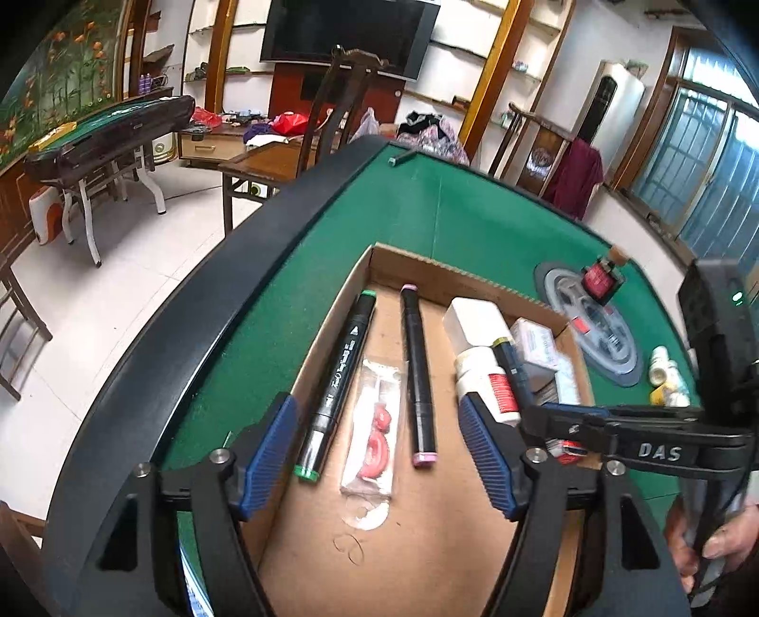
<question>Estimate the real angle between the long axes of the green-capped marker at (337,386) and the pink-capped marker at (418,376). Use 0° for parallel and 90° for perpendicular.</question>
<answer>13°</answer>
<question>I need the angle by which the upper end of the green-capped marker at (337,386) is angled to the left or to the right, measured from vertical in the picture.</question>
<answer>18° right</answer>
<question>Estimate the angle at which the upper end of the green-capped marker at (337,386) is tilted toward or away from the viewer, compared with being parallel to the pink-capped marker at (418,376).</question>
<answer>1° toward</answer>
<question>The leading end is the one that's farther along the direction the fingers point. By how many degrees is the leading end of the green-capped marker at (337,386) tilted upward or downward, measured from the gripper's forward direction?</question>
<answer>32° up</answer>
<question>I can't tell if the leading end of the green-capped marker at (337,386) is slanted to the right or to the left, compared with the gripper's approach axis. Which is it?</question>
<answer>right</answer>
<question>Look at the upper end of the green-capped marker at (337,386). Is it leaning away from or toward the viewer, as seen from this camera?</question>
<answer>away</answer>
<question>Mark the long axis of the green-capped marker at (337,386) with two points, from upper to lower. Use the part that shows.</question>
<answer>(369,290) and (306,481)</answer>
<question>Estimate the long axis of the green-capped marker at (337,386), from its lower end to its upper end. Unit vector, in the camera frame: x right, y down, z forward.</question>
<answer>x=0.20, y=-0.69, z=0.70</answer>
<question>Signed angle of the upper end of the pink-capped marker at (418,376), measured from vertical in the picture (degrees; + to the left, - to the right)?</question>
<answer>6</answer>
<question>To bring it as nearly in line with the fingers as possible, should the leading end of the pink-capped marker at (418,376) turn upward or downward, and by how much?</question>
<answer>turn it 33° down</answer>
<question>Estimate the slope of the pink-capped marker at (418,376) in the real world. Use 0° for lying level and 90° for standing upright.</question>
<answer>0°</answer>
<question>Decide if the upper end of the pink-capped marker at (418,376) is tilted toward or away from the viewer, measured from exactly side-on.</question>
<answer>away</answer>
